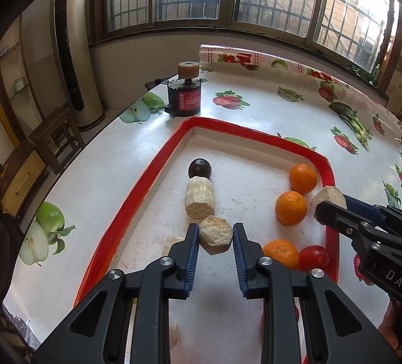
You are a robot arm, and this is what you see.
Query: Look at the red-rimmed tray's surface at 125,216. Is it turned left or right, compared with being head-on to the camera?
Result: Right.
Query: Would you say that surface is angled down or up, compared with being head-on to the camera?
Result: Down.
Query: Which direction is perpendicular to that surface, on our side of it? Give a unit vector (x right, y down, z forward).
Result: x=0.91, y=0.15, z=-0.38
